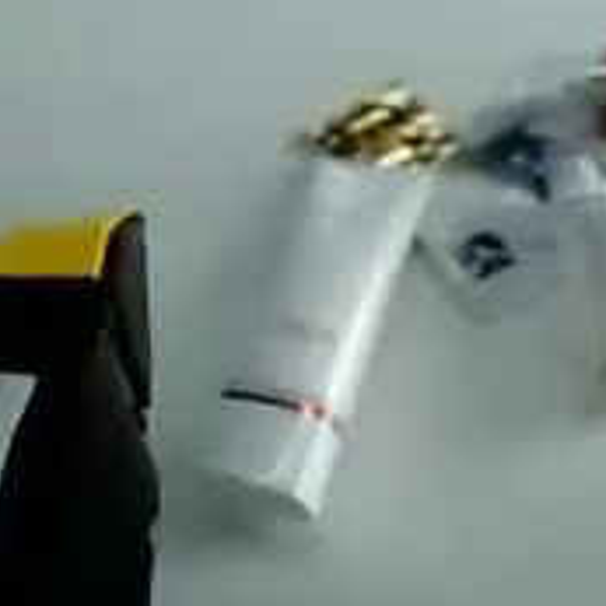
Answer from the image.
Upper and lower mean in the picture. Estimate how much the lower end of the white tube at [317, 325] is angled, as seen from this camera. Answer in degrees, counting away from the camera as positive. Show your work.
Ends: lower [263, 502]; upper [377, 146]
Axis, upper to lower (right, down, forward): (-0.26, 0.70, -0.67)
Result: -44
